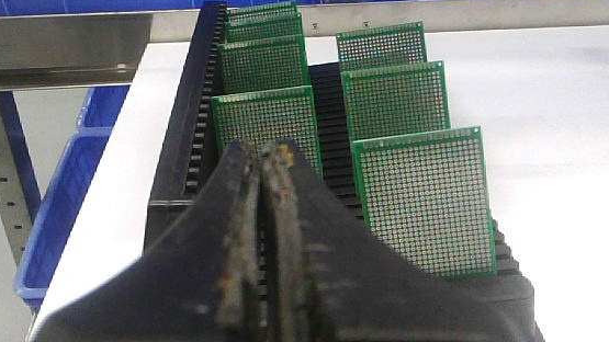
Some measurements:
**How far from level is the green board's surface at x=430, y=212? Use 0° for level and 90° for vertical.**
73 deg

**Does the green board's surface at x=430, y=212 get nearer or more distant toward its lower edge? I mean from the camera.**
more distant

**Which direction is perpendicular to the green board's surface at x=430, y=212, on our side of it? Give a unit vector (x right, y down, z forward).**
(0.05, 0.38, -0.92)

